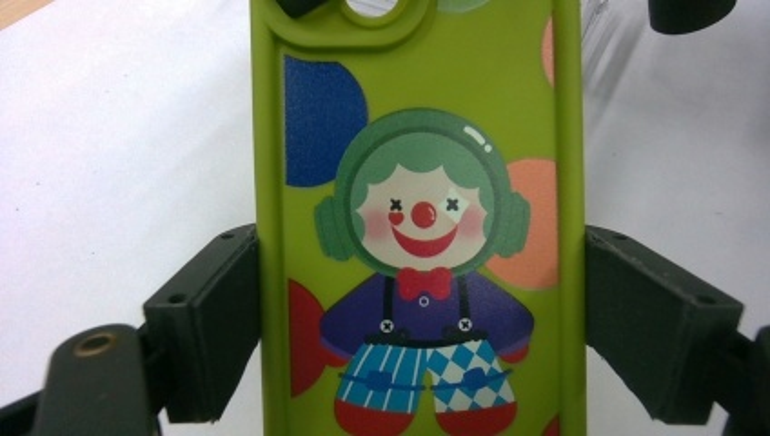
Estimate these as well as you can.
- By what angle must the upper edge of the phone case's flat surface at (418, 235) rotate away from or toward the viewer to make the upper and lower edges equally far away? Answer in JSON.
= {"turn": "away", "degrees": 3}
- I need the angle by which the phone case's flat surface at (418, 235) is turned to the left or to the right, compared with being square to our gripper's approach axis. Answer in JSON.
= {"direction": "left", "degrees": 2}
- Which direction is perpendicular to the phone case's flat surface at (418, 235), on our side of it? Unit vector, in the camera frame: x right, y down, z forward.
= (-0.03, 0.00, -1.00)
